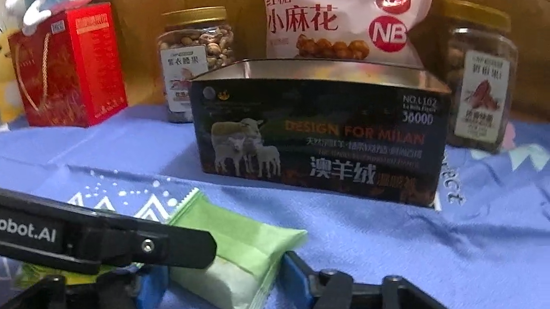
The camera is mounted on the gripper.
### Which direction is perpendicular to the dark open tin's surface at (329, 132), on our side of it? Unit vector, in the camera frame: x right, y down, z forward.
x=-0.32, y=0.39, z=-0.86

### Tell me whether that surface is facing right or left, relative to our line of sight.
left

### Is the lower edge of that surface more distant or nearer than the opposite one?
more distant

